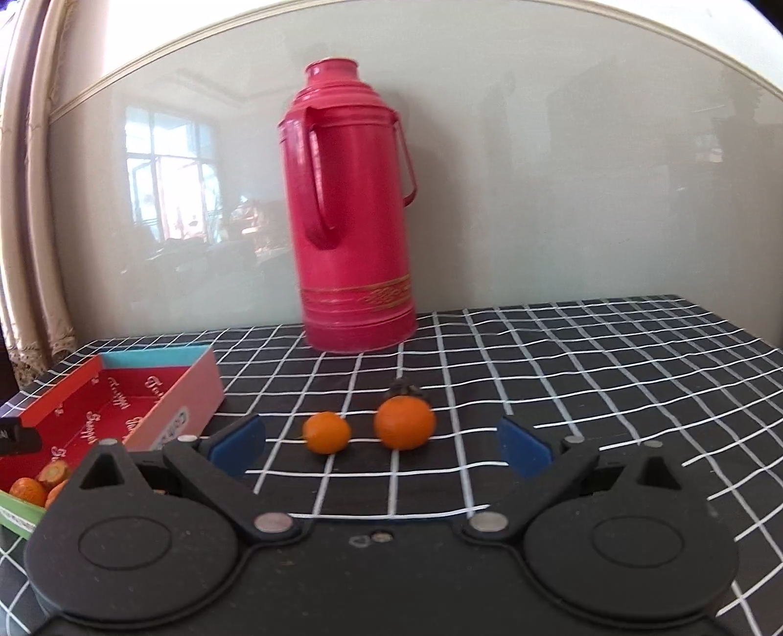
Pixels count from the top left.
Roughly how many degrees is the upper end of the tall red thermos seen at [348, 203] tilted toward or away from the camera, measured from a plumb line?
2 degrees toward
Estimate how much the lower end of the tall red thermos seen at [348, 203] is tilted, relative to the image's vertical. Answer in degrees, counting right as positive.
5
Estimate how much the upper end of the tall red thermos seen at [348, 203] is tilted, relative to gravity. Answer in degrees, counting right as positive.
1
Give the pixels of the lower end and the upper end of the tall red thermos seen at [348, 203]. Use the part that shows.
[363, 352] and [335, 57]
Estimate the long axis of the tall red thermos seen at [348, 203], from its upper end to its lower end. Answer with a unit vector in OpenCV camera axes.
[0.07, 0.93, 0.35]
